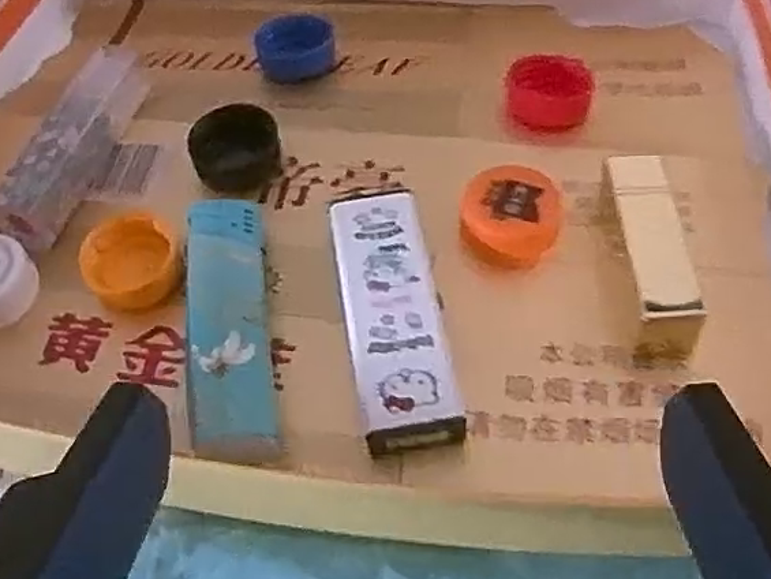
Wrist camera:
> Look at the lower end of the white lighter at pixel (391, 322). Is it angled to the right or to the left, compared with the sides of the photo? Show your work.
Ends: lower (420, 450); upper (364, 194)
Result: right
